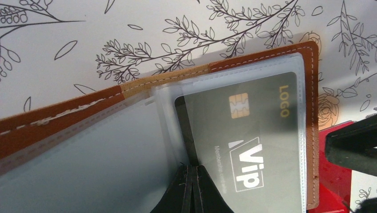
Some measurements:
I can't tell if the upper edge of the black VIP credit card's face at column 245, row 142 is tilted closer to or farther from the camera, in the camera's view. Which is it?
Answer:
closer
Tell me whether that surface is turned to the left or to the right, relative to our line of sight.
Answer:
right
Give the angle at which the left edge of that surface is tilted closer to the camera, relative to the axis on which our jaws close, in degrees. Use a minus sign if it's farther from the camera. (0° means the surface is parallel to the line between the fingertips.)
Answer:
7
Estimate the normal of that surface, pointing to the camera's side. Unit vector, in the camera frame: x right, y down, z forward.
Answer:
(0.09, 0.28, -0.95)
